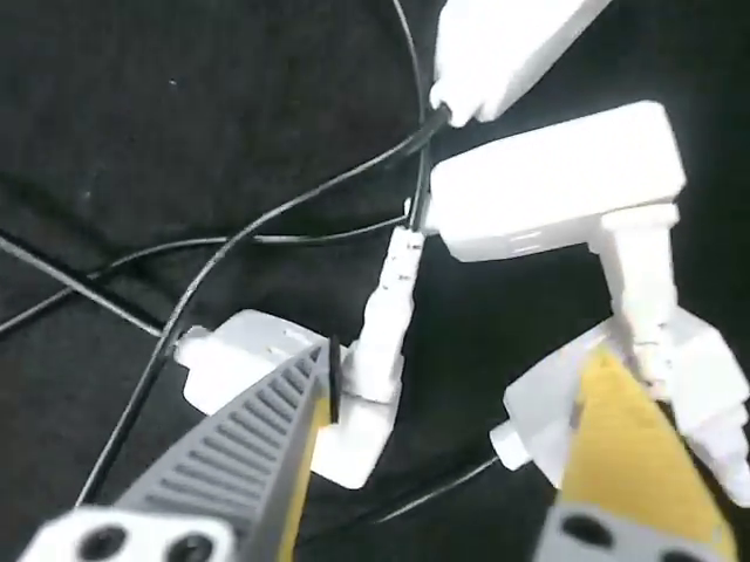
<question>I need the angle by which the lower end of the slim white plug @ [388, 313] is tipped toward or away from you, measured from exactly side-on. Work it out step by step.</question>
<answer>Ends: lower [365, 399]; upper [410, 229]
Axis, upper to lower (right, down, forward): x=-0.26, y=0.97, z=0.02
Result: 4° away from me</answer>
